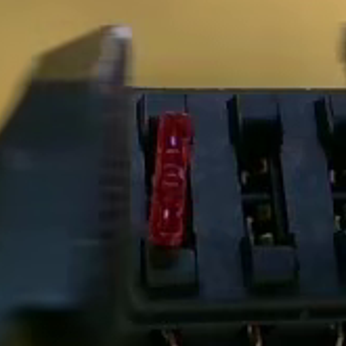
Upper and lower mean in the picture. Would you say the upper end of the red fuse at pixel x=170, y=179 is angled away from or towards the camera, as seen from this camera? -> away from the camera
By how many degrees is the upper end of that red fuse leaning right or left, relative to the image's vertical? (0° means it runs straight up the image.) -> 5 degrees right
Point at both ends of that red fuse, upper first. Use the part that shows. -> x=176, y=113 and x=164, y=247
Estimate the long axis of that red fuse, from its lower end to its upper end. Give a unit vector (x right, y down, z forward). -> (0.08, -0.90, 0.42)
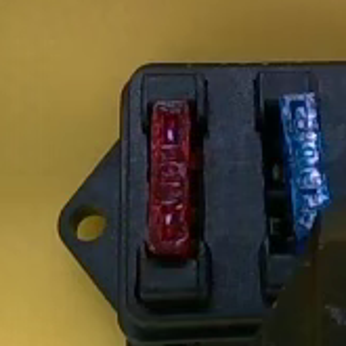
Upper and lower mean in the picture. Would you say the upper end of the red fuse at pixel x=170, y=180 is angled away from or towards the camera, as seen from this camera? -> away from the camera
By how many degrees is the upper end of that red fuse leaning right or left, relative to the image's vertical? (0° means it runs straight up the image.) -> 0 degrees
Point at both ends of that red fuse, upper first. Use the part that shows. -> x=171, y=101 and x=169, y=259
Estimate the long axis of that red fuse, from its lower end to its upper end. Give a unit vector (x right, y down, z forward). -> (0.00, -0.95, 0.32)
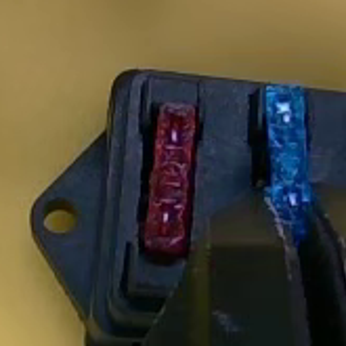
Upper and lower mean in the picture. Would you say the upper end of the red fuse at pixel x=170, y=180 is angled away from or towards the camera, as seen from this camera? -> away from the camera
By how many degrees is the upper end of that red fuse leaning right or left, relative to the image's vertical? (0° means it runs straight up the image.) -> 6 degrees right
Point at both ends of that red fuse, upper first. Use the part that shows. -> x=178, y=103 and x=162, y=258
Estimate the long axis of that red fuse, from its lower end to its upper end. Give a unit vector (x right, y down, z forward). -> (0.10, -0.95, 0.28)
